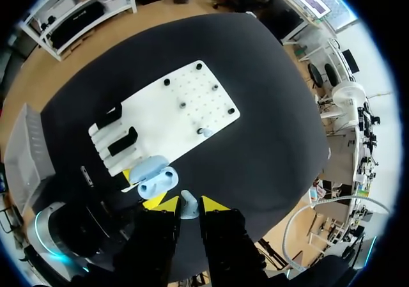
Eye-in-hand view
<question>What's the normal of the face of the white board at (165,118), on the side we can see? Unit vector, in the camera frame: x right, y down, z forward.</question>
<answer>(0.23, -0.04, -0.97)</answer>
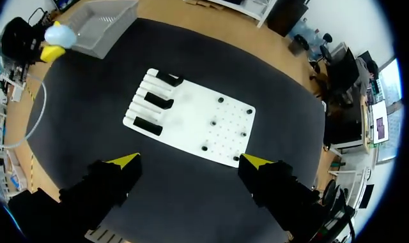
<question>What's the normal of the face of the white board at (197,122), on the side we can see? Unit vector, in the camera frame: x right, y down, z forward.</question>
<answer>(0.17, -0.16, -0.97)</answer>
